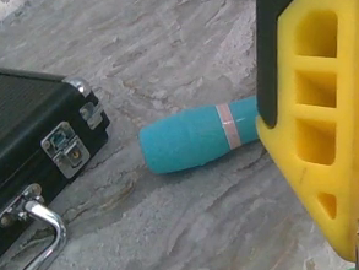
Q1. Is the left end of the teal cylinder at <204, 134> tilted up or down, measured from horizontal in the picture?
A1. down

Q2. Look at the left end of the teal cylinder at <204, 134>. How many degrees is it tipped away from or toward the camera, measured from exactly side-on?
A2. 0 degrees

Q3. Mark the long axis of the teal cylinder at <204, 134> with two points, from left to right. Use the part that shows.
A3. <143, 156> and <262, 114>

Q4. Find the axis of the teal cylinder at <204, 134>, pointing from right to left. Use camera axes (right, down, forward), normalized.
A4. [-0.94, 0.34, 0.04]

